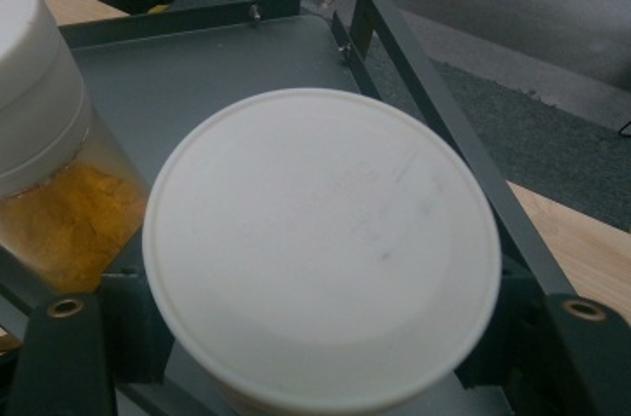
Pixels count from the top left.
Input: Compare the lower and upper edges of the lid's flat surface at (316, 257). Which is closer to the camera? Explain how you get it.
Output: Normal (right, down, forward): [0.12, -0.44, -0.89]
Result: The lower edge.
